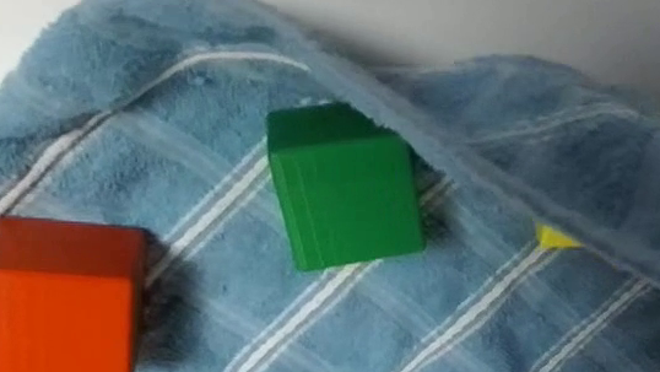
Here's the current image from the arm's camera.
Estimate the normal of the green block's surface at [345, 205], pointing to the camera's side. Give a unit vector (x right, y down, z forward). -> [0.02, 0.37, -0.93]
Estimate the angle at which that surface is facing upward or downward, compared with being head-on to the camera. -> down by 23 degrees
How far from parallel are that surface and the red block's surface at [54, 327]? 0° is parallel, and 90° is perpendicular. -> 4 degrees
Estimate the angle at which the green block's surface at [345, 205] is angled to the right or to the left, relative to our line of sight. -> right by 2 degrees
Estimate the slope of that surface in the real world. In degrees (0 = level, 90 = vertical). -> 1 degree
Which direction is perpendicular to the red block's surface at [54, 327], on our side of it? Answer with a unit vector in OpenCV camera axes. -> [0.02, 0.32, -0.95]
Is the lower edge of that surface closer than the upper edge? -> no
